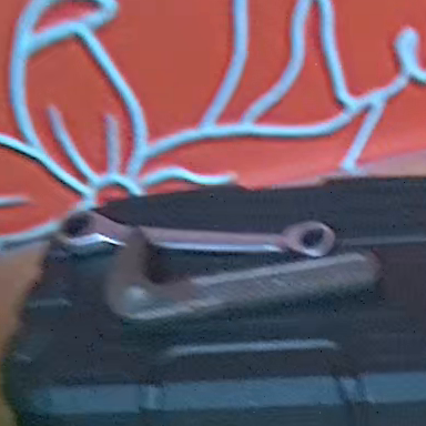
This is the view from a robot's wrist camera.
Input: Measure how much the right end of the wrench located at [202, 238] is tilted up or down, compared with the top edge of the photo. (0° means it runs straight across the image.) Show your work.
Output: Ends: right [336, 246]; left [54, 230]
Result: 3 degrees down.
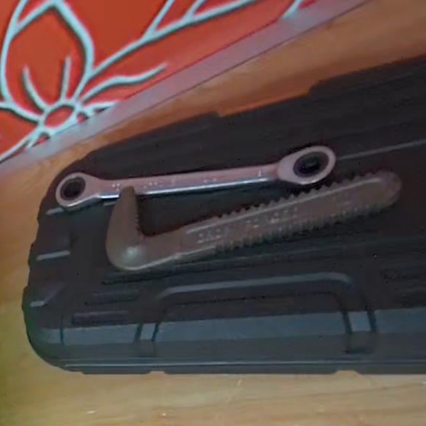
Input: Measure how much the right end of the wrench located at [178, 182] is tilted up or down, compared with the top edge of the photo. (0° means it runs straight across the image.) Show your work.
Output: Ends: right [334, 166]; left [55, 194]
Result: 6 degrees up.
